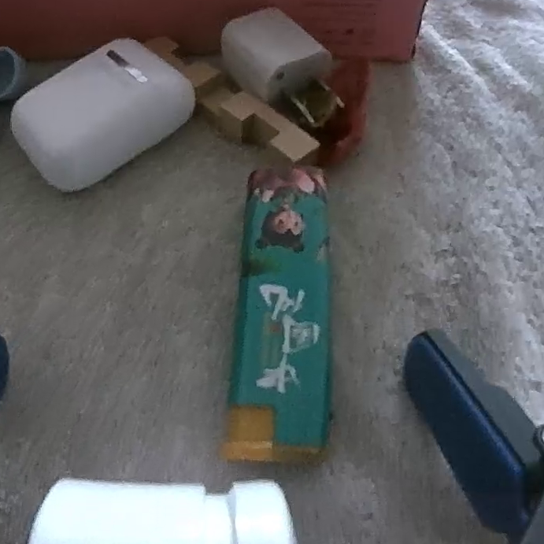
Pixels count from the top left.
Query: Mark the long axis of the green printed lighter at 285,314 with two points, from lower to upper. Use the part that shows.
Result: 279,462 and 286,165
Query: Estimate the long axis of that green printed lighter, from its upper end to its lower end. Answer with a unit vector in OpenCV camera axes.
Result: [-0.02, 0.90, -0.44]
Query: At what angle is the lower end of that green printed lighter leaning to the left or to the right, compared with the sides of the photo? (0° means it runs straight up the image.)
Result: 1 degree left
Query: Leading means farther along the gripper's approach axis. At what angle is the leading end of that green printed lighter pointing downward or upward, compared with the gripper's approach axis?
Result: 40 degrees up
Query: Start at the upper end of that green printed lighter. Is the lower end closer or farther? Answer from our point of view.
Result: closer
